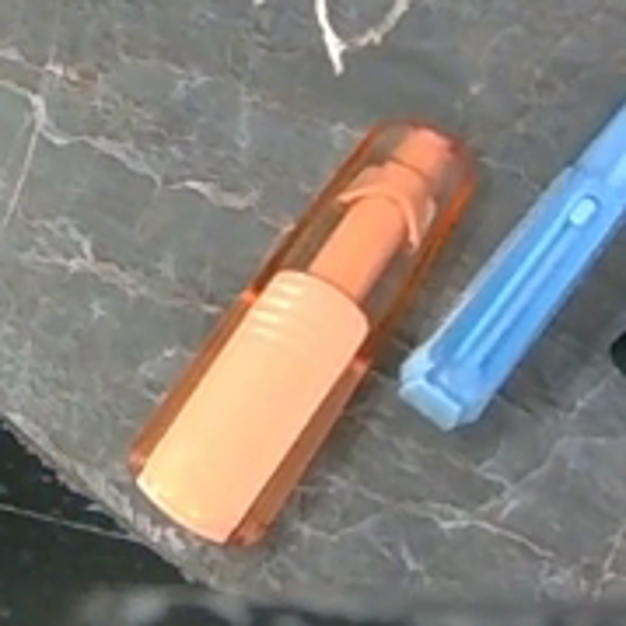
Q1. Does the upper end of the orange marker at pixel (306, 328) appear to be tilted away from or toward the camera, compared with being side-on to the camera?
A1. Away

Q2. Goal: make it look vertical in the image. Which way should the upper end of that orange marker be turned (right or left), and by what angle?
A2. Turn it left by 33 deg

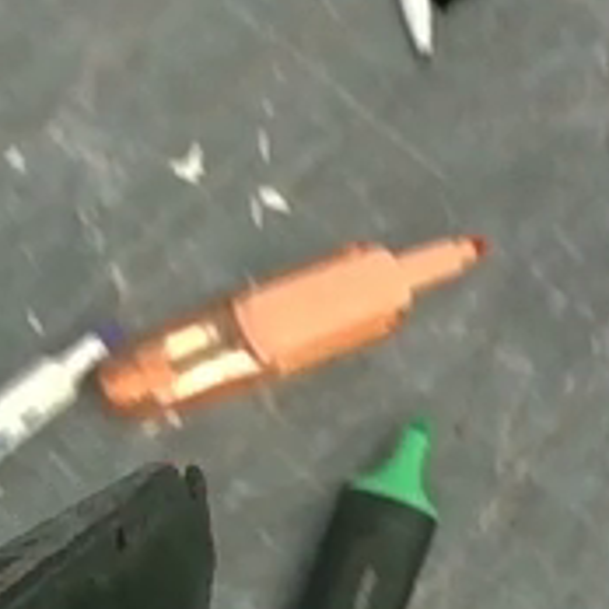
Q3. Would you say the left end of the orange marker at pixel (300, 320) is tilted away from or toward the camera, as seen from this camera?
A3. Toward

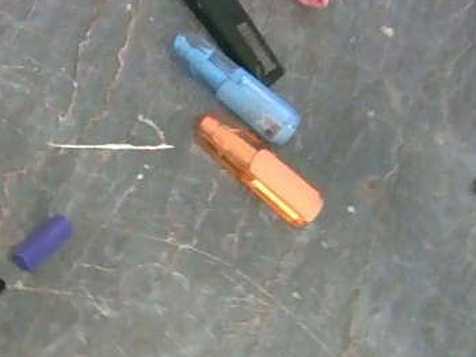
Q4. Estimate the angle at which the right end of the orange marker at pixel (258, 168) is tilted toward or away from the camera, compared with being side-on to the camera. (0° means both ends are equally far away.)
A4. Away by 6 deg

